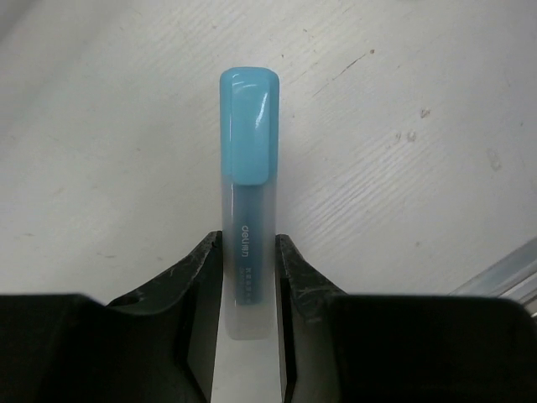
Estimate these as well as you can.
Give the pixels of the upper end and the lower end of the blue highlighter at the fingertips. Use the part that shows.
[248, 67] and [248, 338]

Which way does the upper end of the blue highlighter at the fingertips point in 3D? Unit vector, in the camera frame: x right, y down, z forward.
x=0.02, y=-0.97, z=-0.25

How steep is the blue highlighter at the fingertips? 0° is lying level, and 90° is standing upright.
6°

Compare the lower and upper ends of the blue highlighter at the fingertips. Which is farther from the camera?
lower

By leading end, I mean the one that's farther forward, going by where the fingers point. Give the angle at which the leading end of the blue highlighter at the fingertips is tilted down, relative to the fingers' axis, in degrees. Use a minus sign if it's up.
-54

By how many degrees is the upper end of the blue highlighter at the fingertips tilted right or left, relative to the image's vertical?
0°

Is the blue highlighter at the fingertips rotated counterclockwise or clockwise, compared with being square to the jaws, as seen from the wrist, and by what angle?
clockwise by 1°

